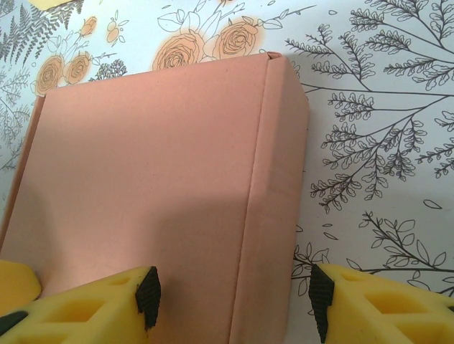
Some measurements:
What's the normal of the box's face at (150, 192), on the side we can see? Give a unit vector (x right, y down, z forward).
[-0.45, -0.22, -0.87]
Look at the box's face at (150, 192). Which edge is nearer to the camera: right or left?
The right edge
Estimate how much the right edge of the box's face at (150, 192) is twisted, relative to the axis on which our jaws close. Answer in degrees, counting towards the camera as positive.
25
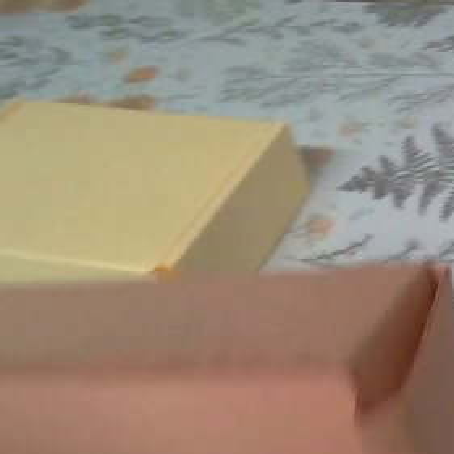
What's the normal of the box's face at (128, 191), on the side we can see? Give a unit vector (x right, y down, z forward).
[-0.35, -0.74, -0.57]
